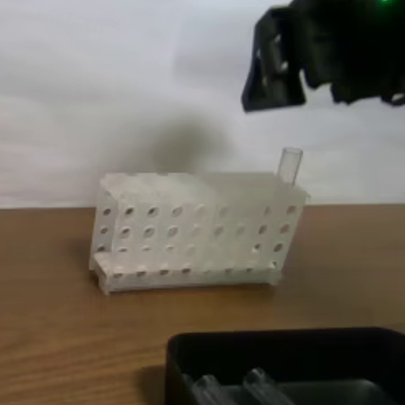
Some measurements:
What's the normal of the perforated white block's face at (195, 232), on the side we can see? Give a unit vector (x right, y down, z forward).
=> [0.47, 0.37, -0.80]
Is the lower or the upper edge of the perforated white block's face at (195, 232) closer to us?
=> upper
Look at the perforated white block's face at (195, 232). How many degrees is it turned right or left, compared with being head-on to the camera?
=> 30 degrees right
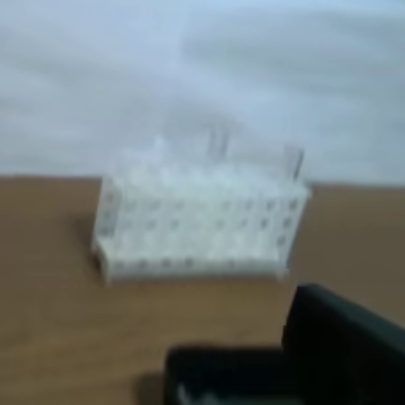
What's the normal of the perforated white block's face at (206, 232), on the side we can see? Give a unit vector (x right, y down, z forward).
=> [0.43, 0.48, -0.77]
